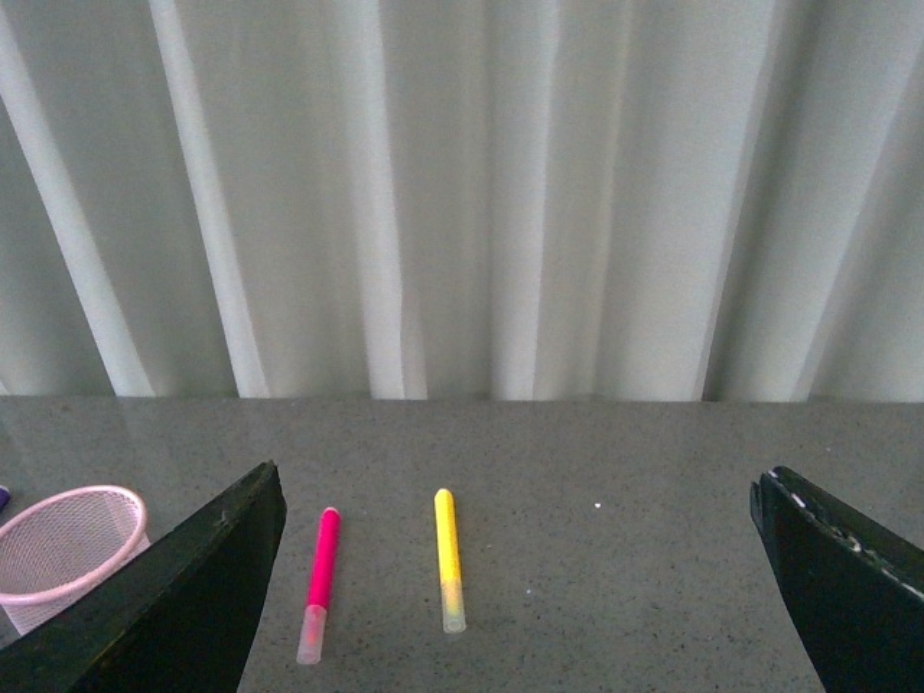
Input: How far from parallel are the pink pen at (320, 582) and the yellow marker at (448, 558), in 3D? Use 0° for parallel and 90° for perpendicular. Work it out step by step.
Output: Ends: lower (307, 663); upper (332, 507)
Axis, upper to lower (right, down, forward): x=0.07, y=0.53, z=-0.85
Other ends: upper (443, 488); lower (454, 633)
Other axis, lower to upper: x=-0.09, y=-0.58, z=0.81
Result: 4 deg.
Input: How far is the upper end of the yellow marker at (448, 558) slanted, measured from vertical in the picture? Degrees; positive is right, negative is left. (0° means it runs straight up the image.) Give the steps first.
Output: Ends: upper (443, 488); lower (454, 633)
Result: -5
